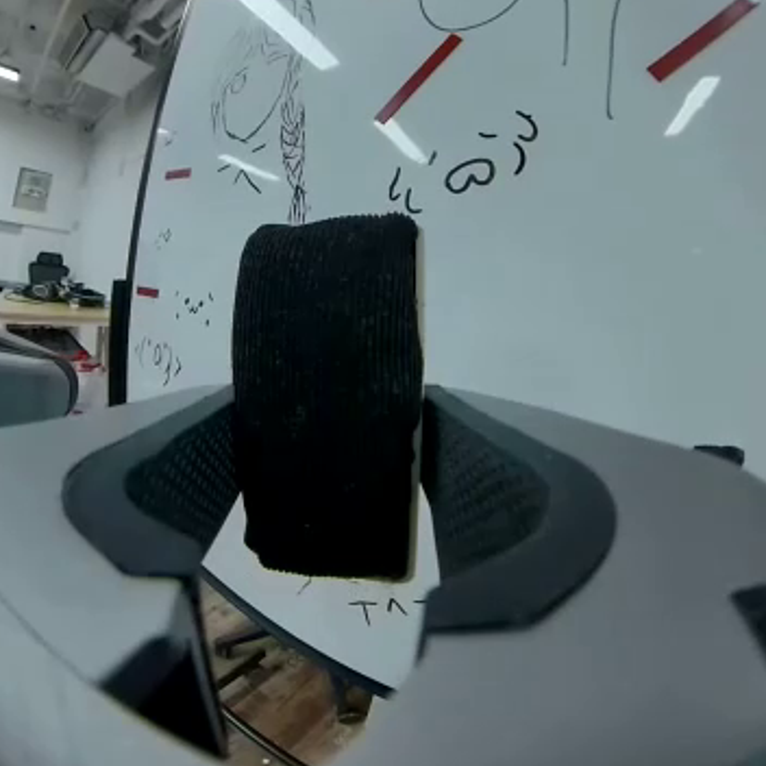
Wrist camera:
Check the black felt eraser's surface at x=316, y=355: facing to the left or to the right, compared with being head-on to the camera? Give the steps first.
Normal (right, down, forward): x=-0.10, y=0.22, z=-0.97
Result: Left
